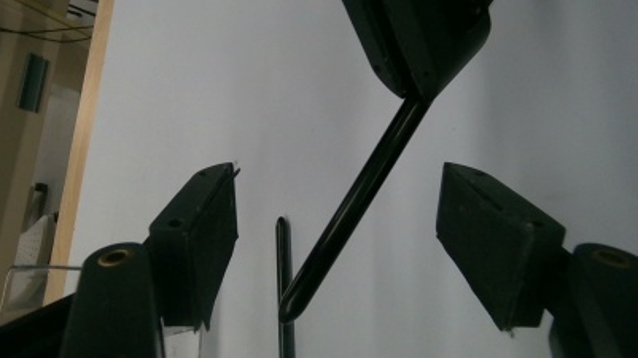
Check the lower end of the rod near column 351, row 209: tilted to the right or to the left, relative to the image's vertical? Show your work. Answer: Ends: lower column 282, row 322; upper column 419, row 98
Result: To the left
